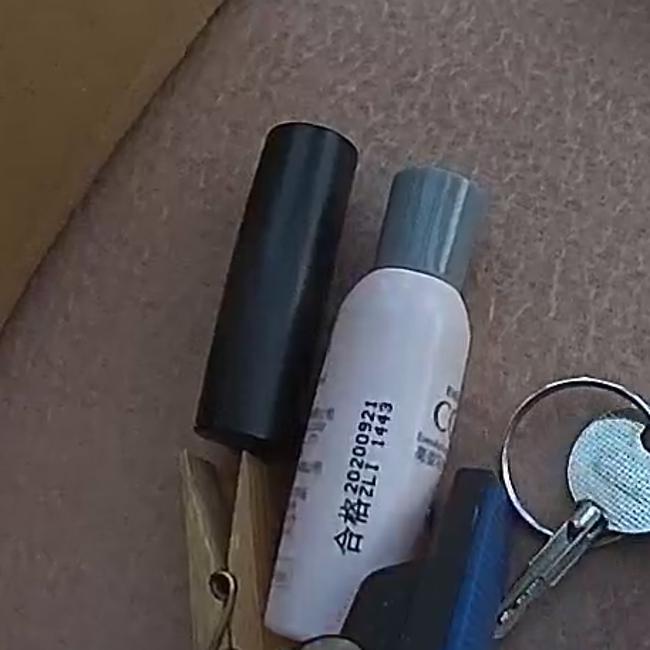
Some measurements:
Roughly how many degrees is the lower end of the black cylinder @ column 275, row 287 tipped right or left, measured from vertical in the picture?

Left by 12 degrees.

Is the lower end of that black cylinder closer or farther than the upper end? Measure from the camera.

Closer.

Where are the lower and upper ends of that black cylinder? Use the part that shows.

column 243, row 451 and column 315, row 125

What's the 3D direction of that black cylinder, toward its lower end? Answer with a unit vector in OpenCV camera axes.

x=-0.19, y=0.95, z=-0.26

